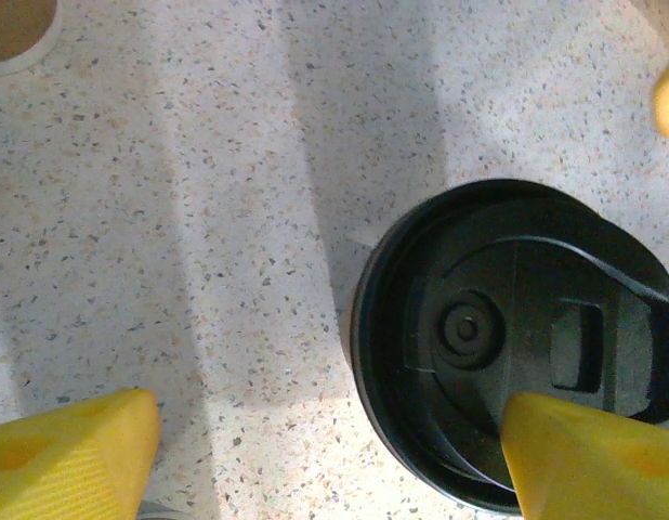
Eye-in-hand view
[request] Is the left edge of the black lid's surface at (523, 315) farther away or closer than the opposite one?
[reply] closer
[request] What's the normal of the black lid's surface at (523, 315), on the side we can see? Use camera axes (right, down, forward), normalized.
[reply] x=0.19, y=-0.10, z=-0.98
